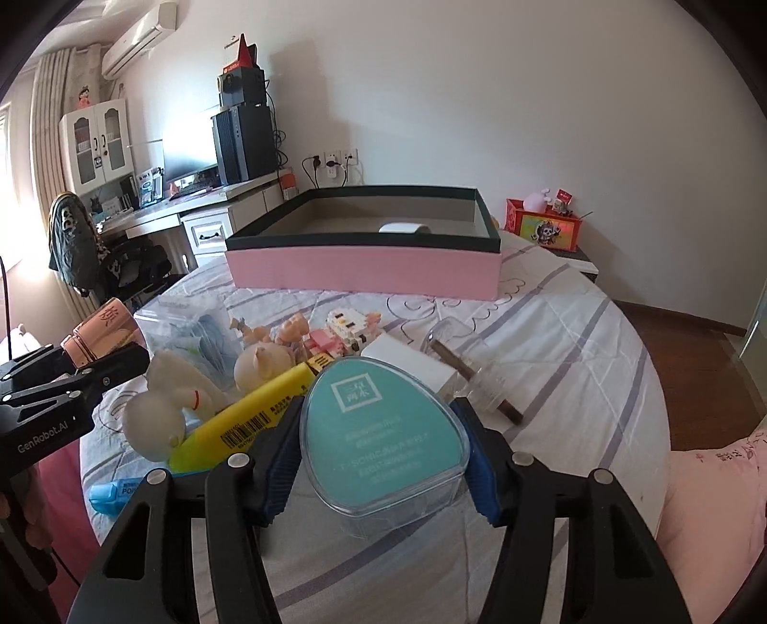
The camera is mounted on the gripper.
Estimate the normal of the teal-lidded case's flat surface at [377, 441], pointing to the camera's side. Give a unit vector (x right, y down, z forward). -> (-0.04, -0.81, -0.58)
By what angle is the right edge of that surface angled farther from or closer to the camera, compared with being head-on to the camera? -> 4° closer.
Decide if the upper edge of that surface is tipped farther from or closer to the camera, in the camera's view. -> Farther.
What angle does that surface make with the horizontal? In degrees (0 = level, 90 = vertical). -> 1°.
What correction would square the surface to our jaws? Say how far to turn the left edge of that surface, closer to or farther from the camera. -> Turn it 3° closer to the camera.
